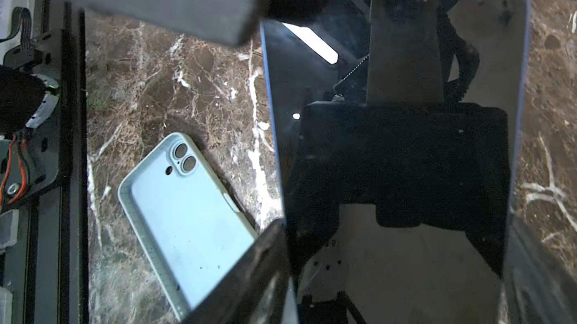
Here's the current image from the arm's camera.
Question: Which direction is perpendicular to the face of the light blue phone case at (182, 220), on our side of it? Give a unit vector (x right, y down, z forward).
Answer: [-0.43, -0.16, -0.89]

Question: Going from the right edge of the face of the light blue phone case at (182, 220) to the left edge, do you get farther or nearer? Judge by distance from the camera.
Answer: Farther.

